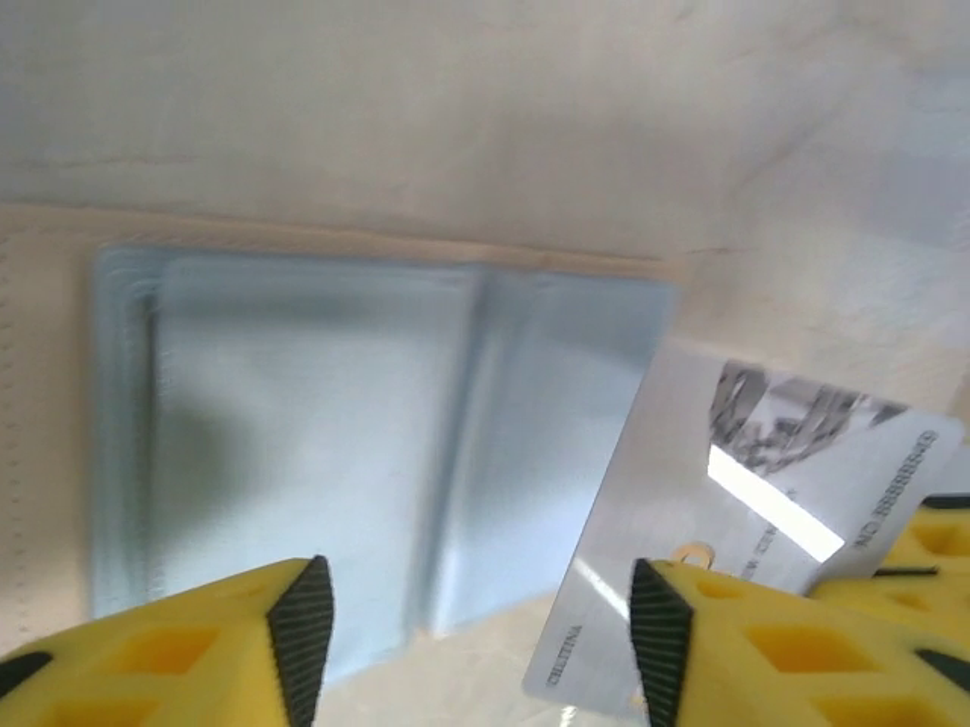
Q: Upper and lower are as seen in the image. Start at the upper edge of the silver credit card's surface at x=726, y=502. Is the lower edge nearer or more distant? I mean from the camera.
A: More distant
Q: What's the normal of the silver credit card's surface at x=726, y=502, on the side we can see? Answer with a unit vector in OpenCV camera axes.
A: (-0.13, 0.33, -0.93)
